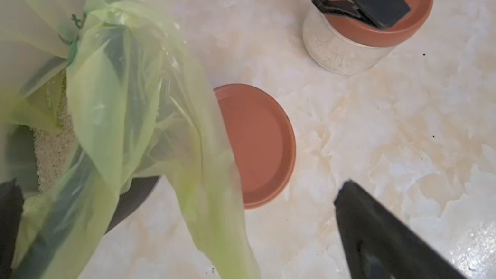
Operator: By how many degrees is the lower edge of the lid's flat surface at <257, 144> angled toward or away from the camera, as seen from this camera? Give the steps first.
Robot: Normal (right, down, forward): x=0.06, y=-0.06, z=-1.00
Result: 3 deg toward
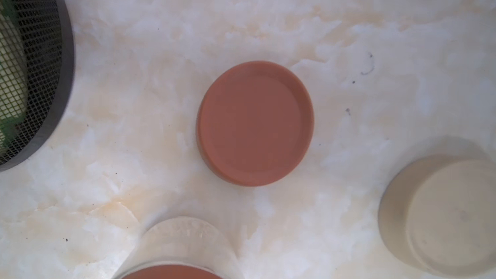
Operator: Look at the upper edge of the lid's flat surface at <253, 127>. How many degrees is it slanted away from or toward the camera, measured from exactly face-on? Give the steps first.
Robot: Normal (right, down, forward): x=0.20, y=-0.05, z=-0.98
Result: 6 deg away
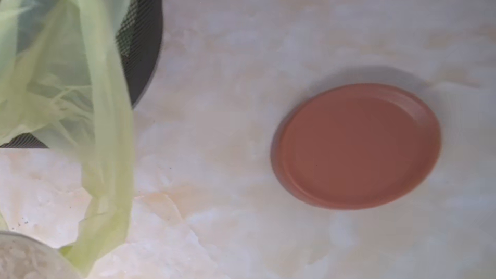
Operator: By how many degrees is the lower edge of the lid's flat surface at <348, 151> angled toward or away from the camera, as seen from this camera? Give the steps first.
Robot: Normal (right, down, forward): x=0.09, y=-0.04, z=-0.99
Result: 0 deg
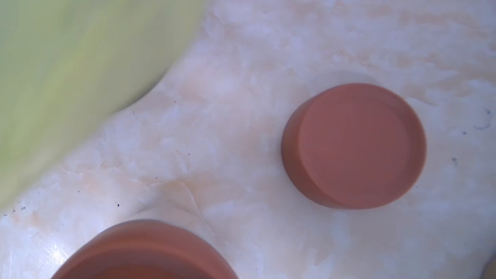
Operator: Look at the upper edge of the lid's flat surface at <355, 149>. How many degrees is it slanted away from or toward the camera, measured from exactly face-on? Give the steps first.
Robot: Normal (right, down, forward): x=0.22, y=-0.16, z=-0.96
Result: 7 deg away
